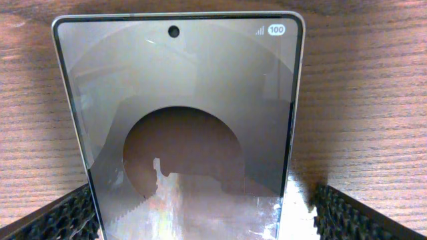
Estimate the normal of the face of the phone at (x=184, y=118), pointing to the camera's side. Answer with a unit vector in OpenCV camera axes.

(-0.02, 0.34, -0.94)

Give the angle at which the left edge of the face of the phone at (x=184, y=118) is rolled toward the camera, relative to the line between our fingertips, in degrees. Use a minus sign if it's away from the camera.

-1

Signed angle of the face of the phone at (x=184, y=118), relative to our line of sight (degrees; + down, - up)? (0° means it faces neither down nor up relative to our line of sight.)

20

